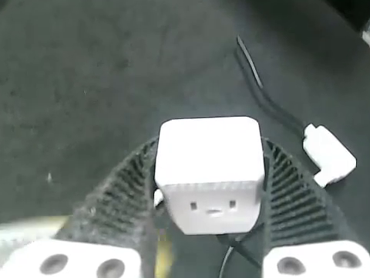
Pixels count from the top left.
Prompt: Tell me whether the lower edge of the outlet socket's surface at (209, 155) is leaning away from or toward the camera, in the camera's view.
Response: toward the camera

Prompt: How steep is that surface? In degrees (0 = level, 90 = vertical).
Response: 12 degrees

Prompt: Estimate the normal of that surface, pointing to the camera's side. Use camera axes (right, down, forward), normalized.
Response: x=-0.06, y=-0.45, z=-0.89

